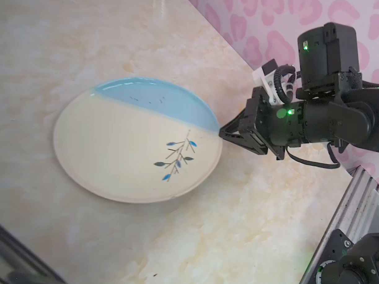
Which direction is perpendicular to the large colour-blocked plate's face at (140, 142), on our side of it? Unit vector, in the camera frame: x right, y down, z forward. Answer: x=0.10, y=-0.53, z=-0.84
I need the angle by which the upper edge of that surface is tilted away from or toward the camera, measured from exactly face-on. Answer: away from the camera by 31 degrees
